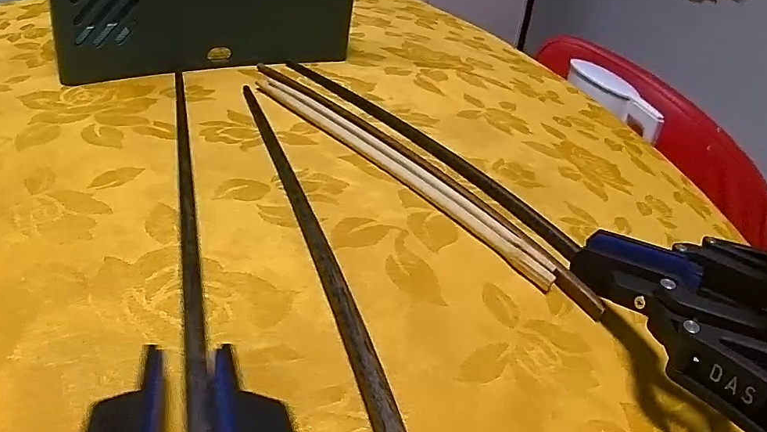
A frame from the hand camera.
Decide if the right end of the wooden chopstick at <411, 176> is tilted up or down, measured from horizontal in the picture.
Down.
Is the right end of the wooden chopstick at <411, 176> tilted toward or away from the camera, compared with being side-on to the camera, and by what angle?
29° toward.
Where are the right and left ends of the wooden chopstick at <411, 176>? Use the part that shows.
<553, 283> and <259, 83>
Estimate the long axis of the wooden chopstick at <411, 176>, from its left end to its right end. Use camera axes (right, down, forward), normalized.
(0.73, 0.53, -0.43)
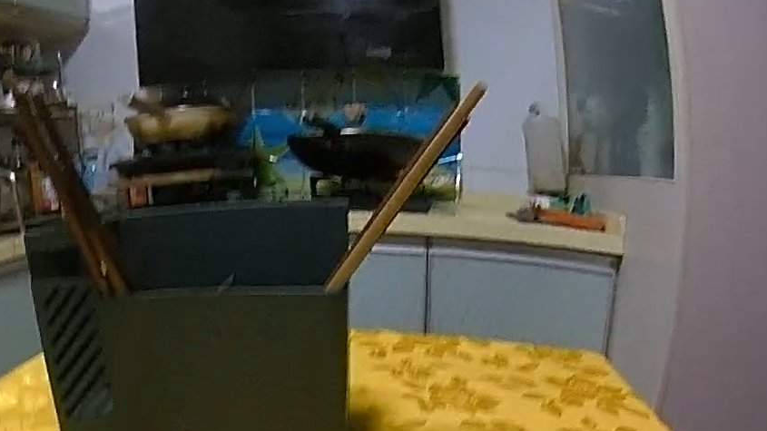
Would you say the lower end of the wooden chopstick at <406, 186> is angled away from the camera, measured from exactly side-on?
Yes.
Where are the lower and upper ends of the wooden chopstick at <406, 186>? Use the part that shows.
<329, 291> and <482, 84>
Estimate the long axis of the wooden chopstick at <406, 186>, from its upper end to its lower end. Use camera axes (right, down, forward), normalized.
(-0.57, 0.79, 0.20)
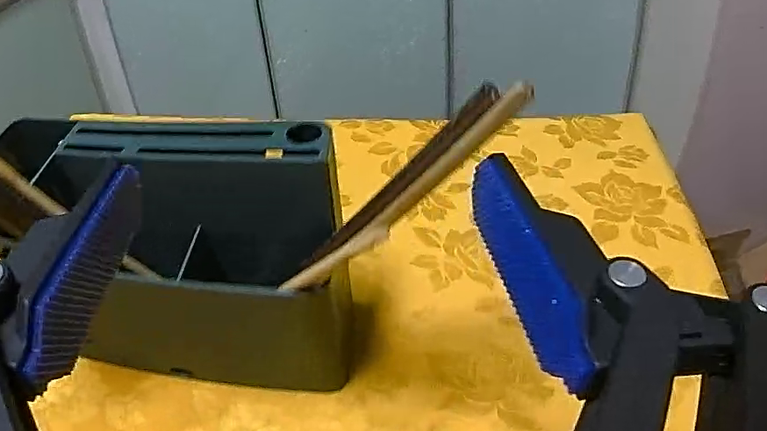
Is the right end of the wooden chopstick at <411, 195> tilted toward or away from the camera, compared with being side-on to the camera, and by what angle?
45° toward.
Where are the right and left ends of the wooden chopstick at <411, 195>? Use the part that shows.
<528, 83> and <287, 298>
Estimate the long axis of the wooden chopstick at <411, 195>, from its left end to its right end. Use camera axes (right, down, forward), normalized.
(0.53, -0.47, -0.70)
